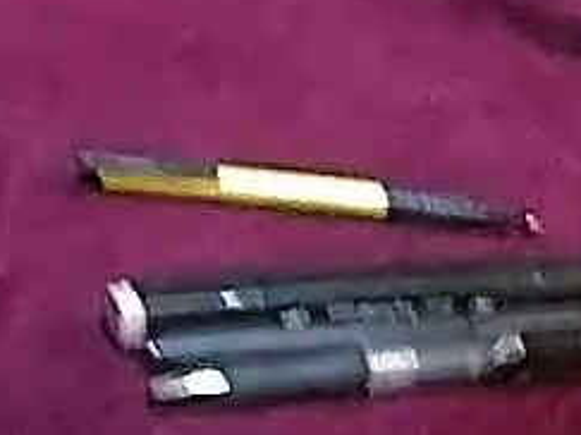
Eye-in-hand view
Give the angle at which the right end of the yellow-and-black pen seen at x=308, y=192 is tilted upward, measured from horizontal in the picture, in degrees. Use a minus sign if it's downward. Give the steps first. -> Ends: right x=537, y=224; left x=77, y=170
Result: -7
